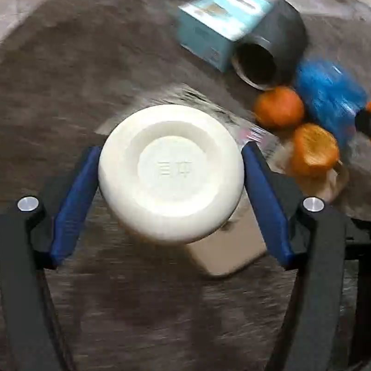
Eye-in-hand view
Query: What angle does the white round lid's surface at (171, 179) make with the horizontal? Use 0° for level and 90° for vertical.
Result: 16 deg
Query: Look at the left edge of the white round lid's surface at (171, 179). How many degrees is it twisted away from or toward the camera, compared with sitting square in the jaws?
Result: 4 deg toward
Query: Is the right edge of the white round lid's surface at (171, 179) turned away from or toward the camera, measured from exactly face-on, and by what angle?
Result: 6 deg away
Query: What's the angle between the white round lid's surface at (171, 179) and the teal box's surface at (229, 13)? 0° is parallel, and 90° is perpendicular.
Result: 11 deg
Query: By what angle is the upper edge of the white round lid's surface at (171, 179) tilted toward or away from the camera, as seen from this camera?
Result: 14 deg away
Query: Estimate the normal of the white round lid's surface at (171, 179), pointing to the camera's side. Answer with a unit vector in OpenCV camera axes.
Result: (0.14, -0.22, -0.96)
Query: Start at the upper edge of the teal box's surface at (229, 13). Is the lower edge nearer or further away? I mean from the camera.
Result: nearer
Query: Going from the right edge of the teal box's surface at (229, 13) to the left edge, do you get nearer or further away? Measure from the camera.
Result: nearer
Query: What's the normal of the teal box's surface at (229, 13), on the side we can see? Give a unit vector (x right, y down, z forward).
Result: (0.11, -0.40, -0.91)
